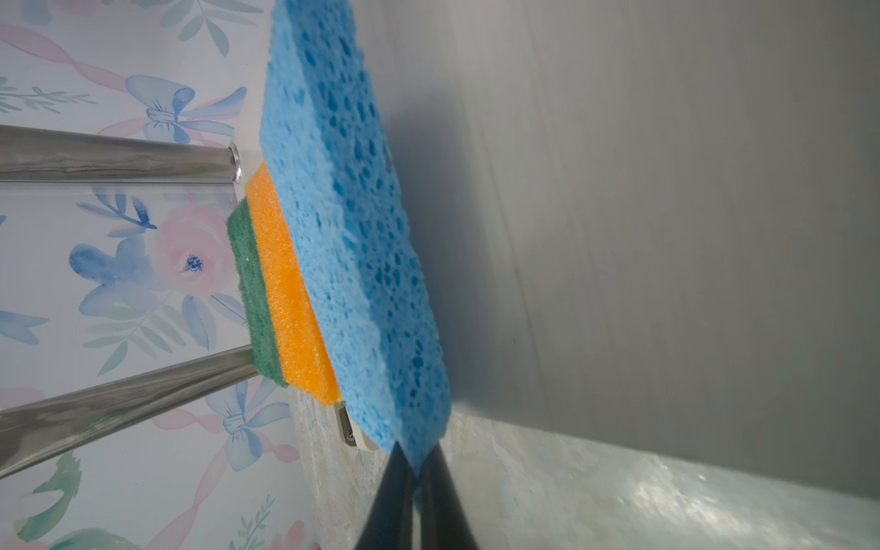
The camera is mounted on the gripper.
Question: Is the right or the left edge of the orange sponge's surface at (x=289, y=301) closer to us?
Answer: Right.

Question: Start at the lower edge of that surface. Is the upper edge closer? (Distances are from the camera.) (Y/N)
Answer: Y

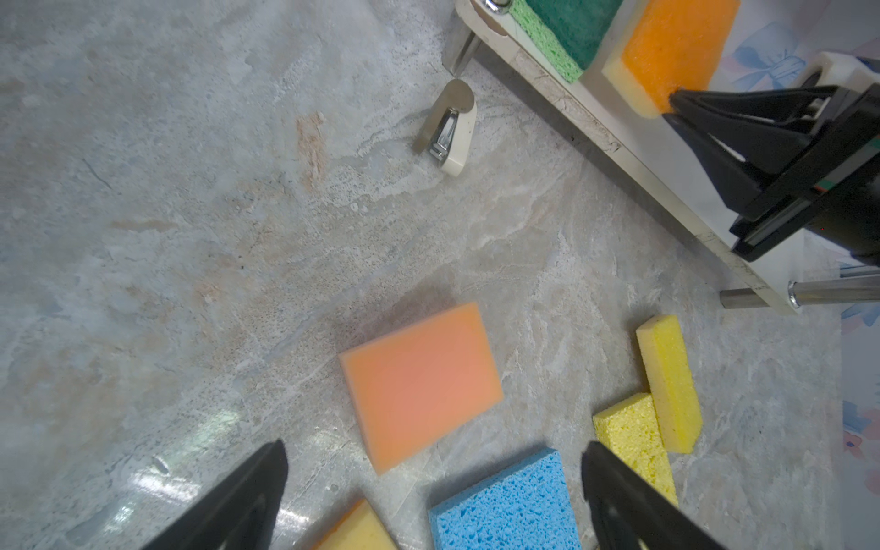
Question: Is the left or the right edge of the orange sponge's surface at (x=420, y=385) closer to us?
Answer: Left.

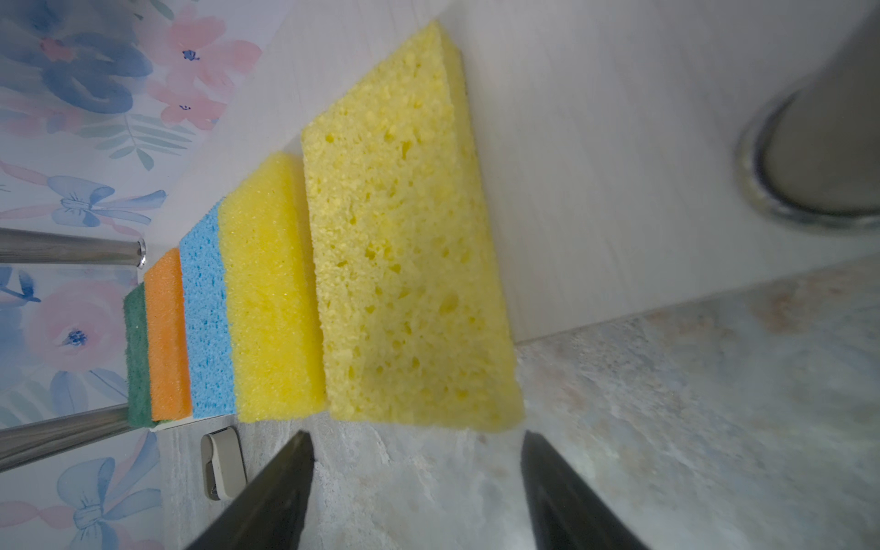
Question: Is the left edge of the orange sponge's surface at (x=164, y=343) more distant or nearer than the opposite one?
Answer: More distant.

